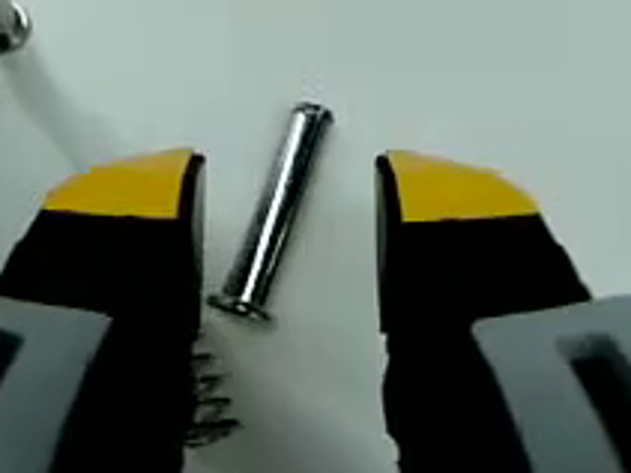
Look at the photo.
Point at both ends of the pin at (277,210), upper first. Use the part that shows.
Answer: (313,102) and (239,316)
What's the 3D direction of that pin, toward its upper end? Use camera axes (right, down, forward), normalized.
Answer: (0.28, -0.95, 0.15)
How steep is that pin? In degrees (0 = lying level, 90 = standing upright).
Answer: 1°
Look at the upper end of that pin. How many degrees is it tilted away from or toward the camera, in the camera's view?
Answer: 10° away from the camera
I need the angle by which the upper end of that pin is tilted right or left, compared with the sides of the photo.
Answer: 19° right
